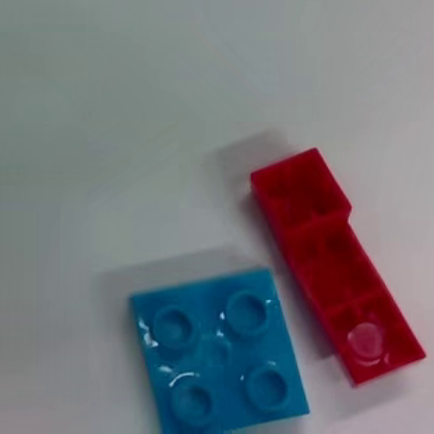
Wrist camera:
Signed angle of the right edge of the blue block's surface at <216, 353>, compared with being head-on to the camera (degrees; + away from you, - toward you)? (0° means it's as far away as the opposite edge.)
6
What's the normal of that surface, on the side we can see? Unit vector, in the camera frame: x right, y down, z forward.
(0.10, -0.03, -0.99)
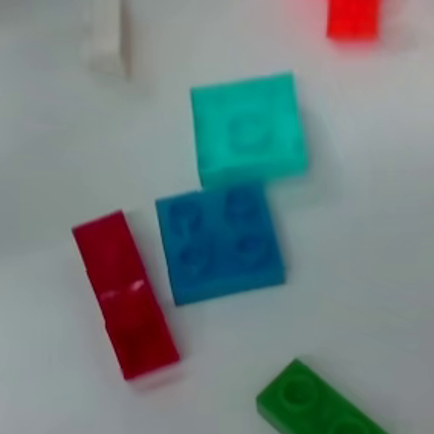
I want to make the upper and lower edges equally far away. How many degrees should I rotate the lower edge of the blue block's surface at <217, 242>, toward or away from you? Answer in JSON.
{"turn": "away", "degrees": 27}
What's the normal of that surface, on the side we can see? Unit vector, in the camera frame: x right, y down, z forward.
(-0.08, -0.48, -0.87)
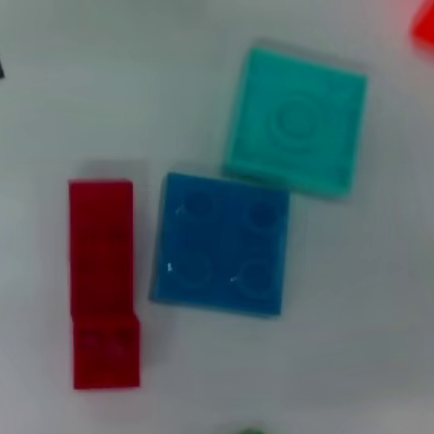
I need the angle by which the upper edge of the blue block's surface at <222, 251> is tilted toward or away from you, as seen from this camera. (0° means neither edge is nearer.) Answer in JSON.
{"direction": "away", "degrees": 3}
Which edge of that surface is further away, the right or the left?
right
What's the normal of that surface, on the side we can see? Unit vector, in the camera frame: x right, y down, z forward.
(0.21, -0.09, -0.97)
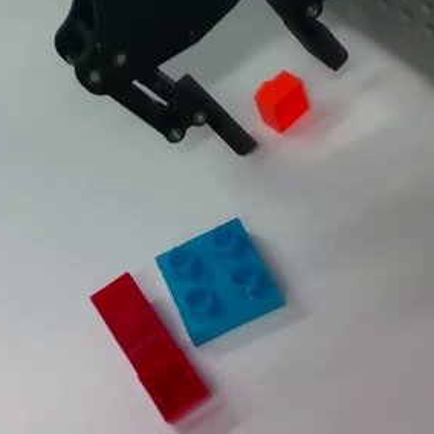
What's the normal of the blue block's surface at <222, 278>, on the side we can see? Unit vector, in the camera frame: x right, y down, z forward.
(-0.21, -0.47, -0.86)
